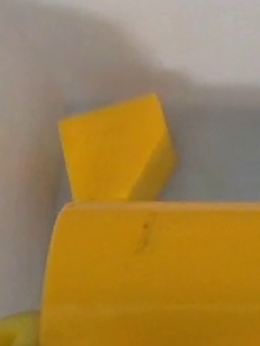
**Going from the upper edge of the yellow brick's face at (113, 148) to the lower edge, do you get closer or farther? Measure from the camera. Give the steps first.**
Normal (right, down, forward): (-0.20, -0.25, -0.95)
Result: closer

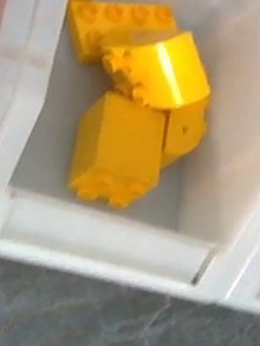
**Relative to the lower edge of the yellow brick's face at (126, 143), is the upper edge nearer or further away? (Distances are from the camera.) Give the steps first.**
Normal (right, down, forward): (0.43, -0.32, -0.85)
Result: further away

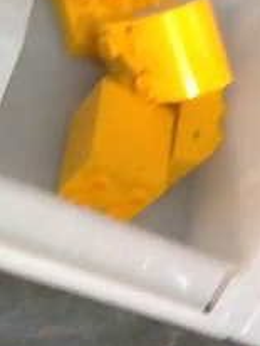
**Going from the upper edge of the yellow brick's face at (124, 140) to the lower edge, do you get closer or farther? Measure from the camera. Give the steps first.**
Normal (right, down, forward): (0.45, -0.41, -0.79)
Result: closer

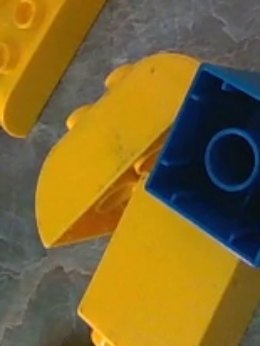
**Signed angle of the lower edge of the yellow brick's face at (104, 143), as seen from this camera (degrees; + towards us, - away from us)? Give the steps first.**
Normal (right, down, forward): (-0.56, 0.04, -0.83)
Result: 0

